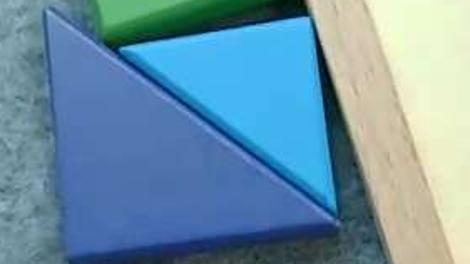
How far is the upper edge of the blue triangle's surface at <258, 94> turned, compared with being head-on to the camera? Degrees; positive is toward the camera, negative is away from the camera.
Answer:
-19
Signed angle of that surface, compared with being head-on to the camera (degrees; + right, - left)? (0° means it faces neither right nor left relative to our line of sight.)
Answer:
-8
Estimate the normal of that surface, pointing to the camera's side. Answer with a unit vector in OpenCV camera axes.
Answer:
x=-0.16, y=-0.28, z=-0.95
